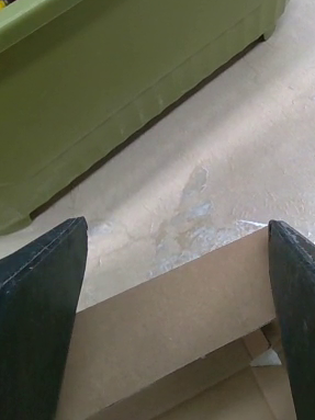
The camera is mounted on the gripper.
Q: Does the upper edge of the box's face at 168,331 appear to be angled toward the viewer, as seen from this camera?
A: Nope.
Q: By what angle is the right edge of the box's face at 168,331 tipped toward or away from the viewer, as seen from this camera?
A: 2 deg toward.
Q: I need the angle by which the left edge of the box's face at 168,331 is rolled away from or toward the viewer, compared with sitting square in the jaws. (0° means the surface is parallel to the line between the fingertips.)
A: 1 deg toward.
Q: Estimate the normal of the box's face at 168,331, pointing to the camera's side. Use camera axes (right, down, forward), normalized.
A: [-0.05, -0.47, -0.88]
